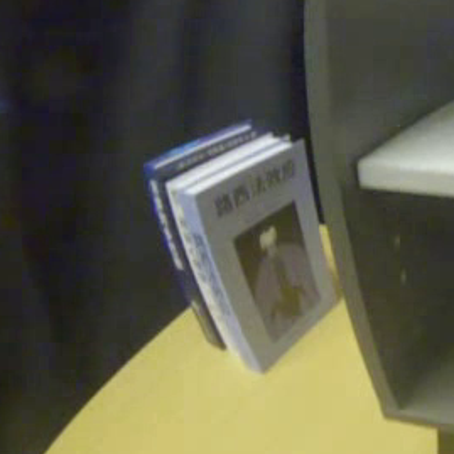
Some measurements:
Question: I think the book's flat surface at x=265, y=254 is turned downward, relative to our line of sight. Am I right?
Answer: Yes.

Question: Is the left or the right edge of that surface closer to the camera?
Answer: Left.

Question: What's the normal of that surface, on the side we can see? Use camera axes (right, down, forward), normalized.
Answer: [0.59, 0.14, -0.79]

